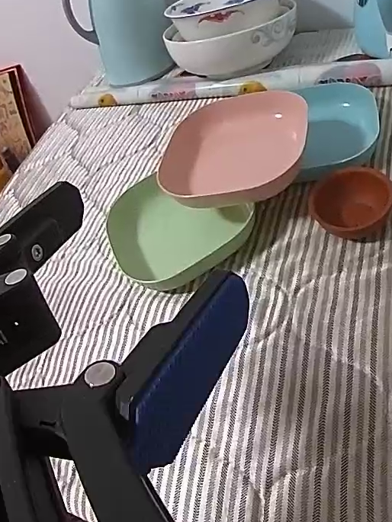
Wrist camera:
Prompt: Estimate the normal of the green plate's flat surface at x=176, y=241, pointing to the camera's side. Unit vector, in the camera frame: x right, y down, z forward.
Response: (-0.40, -0.58, -0.71)

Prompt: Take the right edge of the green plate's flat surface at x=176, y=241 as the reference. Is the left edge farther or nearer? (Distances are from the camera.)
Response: Farther.

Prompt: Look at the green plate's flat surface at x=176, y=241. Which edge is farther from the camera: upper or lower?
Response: The upper edge.

